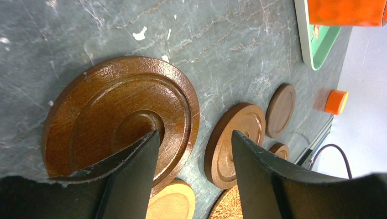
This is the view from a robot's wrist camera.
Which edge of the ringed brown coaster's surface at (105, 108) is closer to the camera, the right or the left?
The left edge
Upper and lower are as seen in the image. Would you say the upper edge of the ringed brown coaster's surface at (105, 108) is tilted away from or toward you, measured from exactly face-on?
Toward me
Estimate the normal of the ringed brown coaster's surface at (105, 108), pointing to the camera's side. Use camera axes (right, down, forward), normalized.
[0.68, 0.29, -0.67]
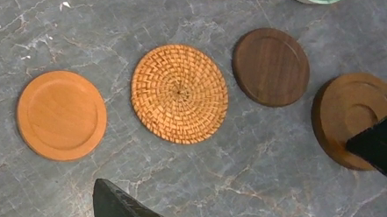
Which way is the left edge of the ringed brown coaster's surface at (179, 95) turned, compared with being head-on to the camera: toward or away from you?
Toward me
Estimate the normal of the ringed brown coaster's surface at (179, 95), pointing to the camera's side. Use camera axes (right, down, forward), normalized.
[0.51, -0.23, -0.83]
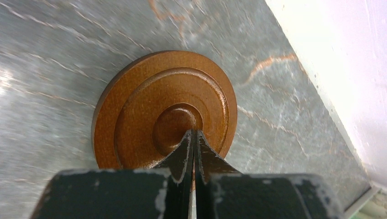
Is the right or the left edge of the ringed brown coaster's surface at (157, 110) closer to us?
The left edge
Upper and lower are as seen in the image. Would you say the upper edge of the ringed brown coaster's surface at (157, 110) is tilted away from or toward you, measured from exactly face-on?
Toward me
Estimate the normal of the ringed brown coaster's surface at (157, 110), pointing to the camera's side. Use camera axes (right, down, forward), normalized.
[0.51, 0.25, -0.82]
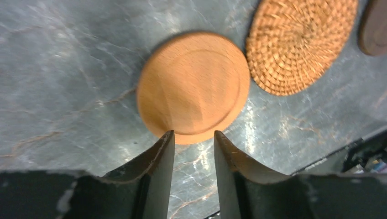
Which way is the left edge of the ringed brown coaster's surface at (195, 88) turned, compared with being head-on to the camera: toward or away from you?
Toward me
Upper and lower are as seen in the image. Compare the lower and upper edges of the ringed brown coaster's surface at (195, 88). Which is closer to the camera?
The upper edge
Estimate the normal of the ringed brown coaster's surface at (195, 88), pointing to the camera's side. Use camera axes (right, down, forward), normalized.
[0.36, 0.49, -0.79]
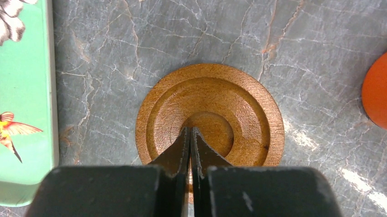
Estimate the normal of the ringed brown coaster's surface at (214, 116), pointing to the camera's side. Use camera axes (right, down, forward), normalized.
[-0.15, 0.18, -0.97]
